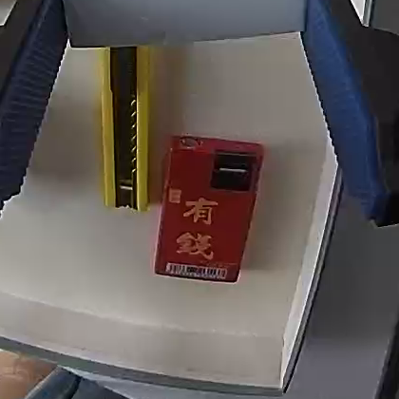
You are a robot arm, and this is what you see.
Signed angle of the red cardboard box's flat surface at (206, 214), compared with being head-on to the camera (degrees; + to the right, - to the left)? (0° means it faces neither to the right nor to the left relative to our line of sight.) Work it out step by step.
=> Normal (right, down, forward): (-0.08, 0.59, -0.80)
Result: -5
